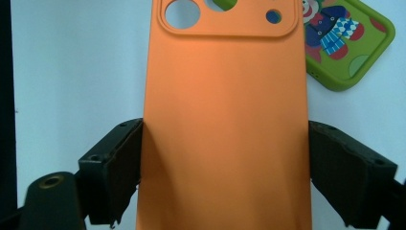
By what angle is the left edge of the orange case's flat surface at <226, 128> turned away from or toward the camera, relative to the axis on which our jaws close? 1 deg away.
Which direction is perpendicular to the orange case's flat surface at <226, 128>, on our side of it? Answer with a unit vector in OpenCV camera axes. x=-0.02, y=-0.14, z=-0.99
